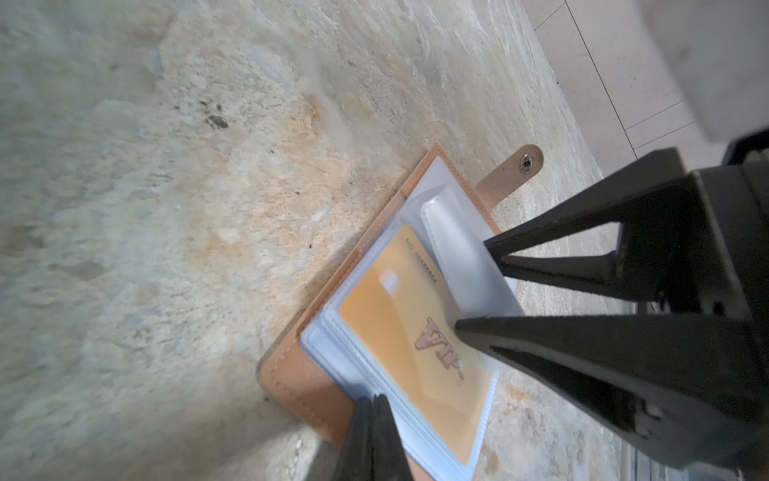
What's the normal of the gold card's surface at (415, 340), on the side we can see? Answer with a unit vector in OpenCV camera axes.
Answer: (0.63, -0.29, -0.72)
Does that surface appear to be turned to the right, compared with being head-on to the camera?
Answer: yes
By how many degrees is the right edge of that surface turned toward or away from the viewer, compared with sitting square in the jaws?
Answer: 36° away from the viewer
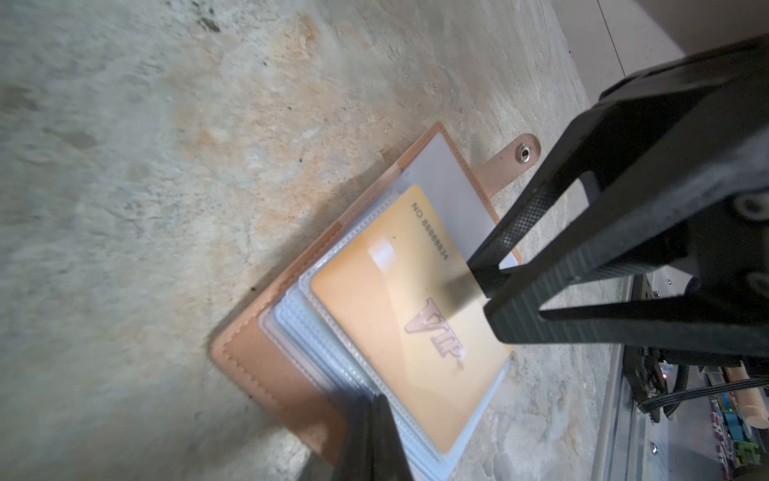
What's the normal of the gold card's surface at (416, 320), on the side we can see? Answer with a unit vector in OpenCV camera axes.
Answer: (0.48, -0.09, -0.87)
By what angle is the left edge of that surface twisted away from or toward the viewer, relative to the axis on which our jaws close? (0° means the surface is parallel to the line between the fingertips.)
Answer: 25° toward the viewer
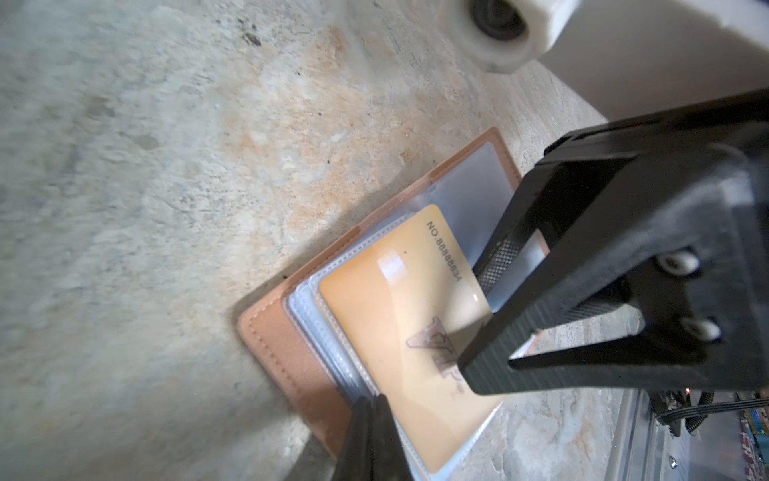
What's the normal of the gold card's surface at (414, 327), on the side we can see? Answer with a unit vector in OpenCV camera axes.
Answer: (0.35, -0.06, -0.93)
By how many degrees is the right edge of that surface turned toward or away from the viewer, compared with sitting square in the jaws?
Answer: 17° away from the viewer
